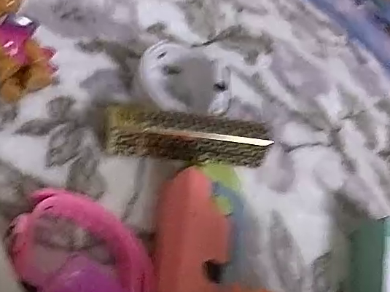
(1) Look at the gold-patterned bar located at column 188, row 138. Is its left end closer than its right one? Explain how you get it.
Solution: Ends: left column 103, row 130; right column 272, row 150
Axis, right to left (right, down, forward): [-0.95, -0.10, -0.29]
Result: yes
